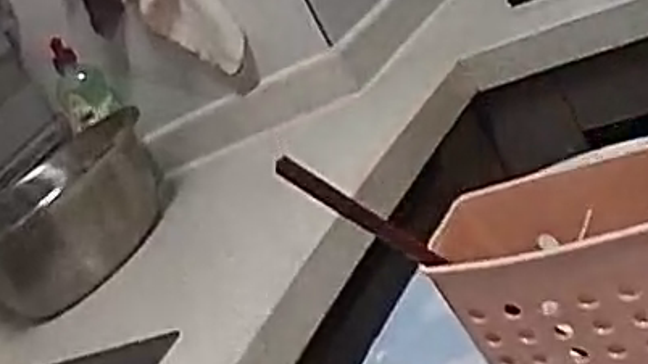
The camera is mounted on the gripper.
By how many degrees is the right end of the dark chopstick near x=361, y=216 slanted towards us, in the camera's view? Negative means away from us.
-18
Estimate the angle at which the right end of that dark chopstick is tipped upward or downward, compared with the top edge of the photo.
down by 32°
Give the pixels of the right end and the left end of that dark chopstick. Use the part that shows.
x=445, y=268 and x=277, y=162
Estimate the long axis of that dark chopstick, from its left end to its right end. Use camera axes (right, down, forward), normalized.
[0.82, 0.51, 0.26]
